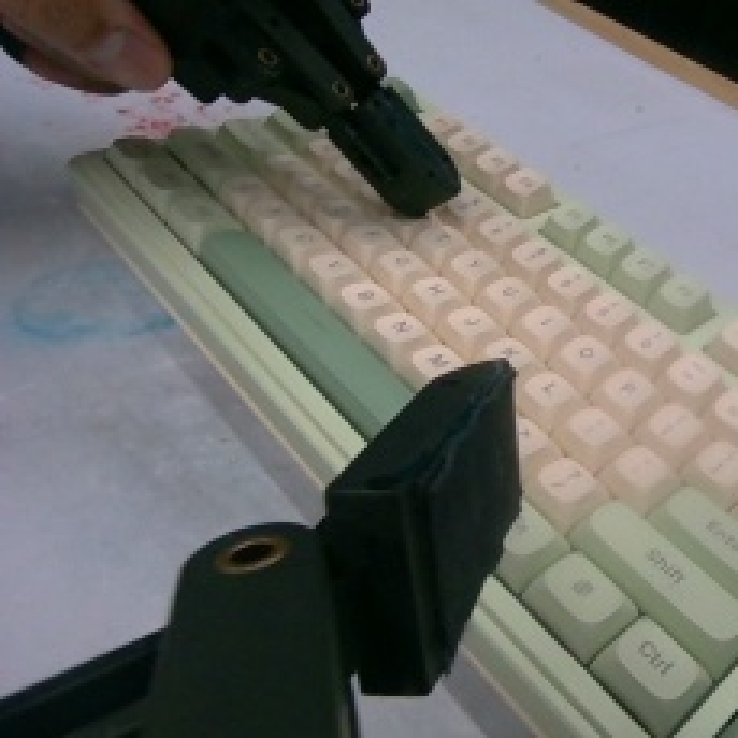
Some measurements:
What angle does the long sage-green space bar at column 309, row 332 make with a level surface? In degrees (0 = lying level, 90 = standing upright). 0°.
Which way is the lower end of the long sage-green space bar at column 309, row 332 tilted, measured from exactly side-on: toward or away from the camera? Toward.
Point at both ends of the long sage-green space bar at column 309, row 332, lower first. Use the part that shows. column 392, row 420 and column 216, row 233
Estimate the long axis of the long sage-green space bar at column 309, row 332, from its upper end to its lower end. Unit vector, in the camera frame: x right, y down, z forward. x=0.50, y=0.56, z=-0.66
